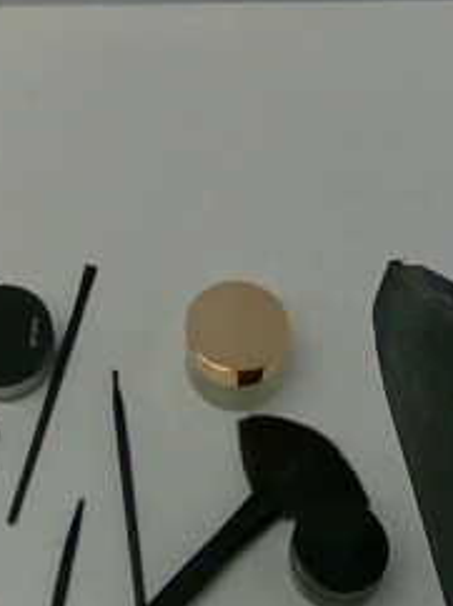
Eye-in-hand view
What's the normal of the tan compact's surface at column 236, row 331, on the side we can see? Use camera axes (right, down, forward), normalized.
(0.03, -0.44, -0.90)
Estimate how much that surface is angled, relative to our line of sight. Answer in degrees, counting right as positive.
2
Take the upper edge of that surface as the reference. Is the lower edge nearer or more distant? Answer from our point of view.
Nearer
